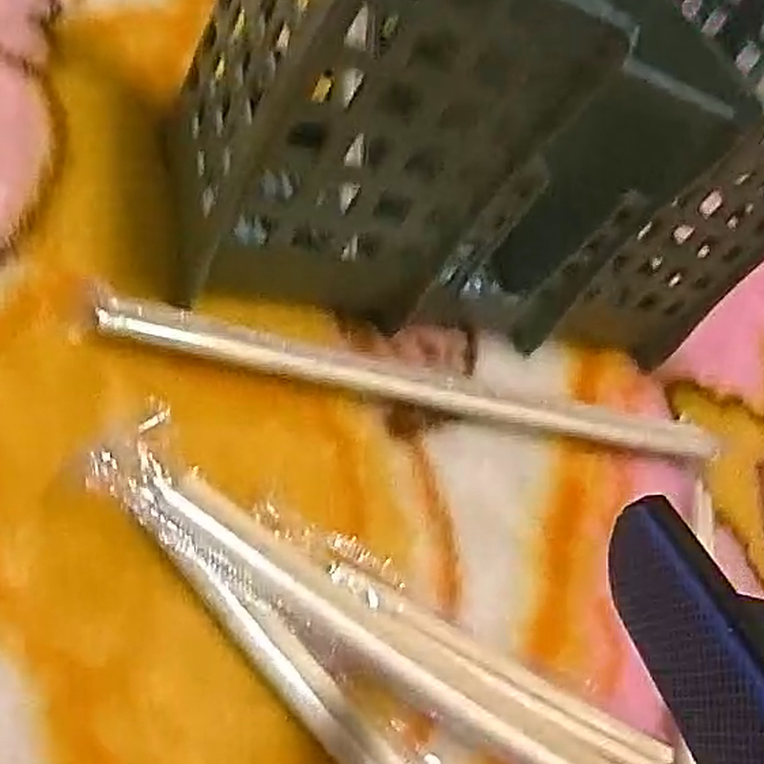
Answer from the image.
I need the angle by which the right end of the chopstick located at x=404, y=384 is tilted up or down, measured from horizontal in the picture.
down by 13 degrees
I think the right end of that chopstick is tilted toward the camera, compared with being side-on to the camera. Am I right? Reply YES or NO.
NO
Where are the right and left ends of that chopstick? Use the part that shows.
x=716, y=450 and x=90, y=311
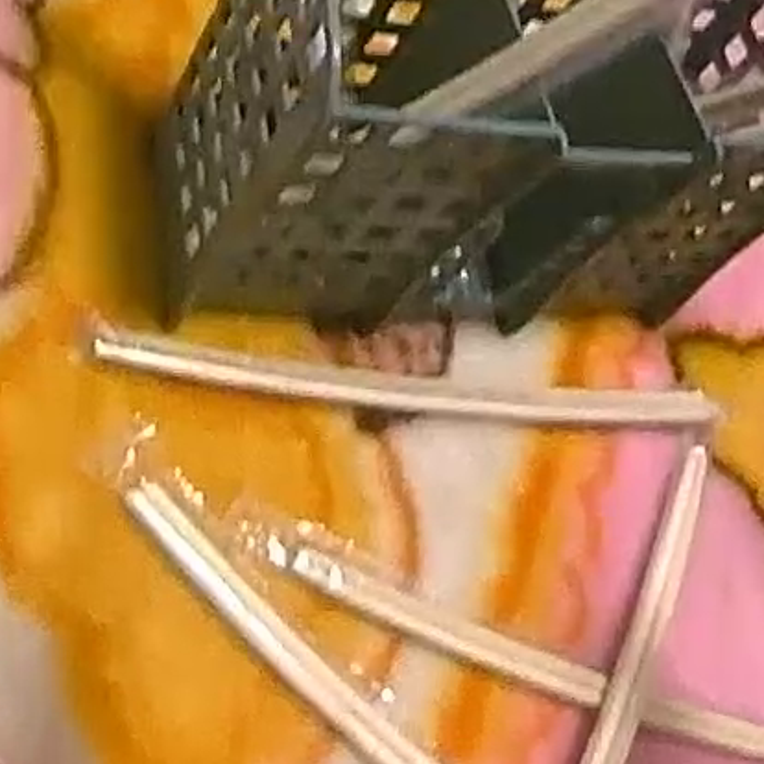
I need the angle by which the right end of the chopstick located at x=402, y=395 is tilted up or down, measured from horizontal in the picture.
down by 6 degrees
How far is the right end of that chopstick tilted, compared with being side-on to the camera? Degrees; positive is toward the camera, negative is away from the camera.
-29
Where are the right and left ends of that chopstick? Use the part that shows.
x=717, y=411 and x=91, y=342
